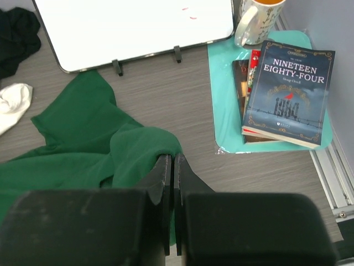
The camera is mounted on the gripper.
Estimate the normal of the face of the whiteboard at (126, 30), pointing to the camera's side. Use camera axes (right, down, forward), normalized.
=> [0.07, 0.38, -0.92]
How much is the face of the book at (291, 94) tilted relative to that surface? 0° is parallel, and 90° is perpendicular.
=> 40°
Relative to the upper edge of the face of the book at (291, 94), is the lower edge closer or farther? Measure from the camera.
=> closer
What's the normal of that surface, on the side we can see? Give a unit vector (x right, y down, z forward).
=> [-0.08, -0.29, -0.96]
